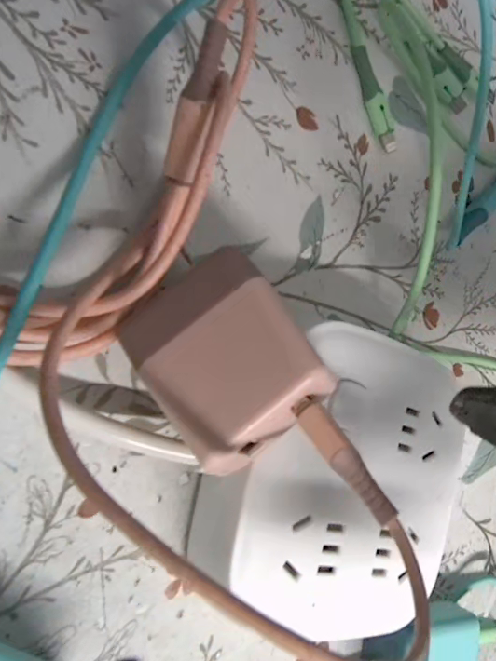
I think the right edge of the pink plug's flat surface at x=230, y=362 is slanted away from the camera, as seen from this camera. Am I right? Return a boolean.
False

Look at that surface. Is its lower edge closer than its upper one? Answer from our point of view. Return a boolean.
True

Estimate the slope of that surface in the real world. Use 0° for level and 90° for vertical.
48 degrees.

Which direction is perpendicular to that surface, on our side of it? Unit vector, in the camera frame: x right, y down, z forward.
[-0.23, -0.24, -0.94]

